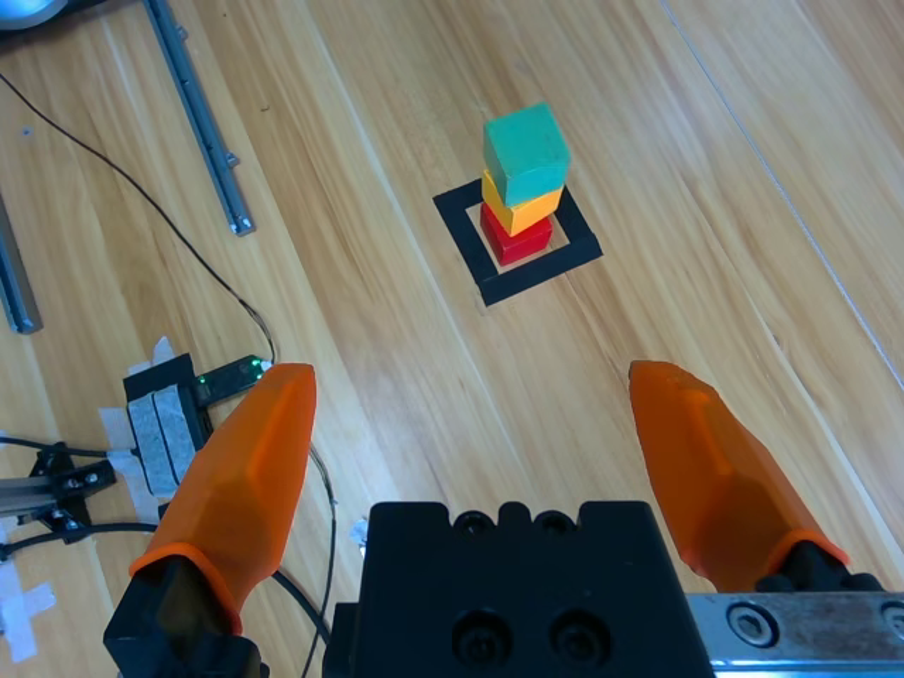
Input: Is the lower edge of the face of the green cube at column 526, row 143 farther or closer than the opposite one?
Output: Closer
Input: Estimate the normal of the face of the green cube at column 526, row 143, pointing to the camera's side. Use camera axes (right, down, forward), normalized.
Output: x=-0.02, y=-0.19, z=-0.98
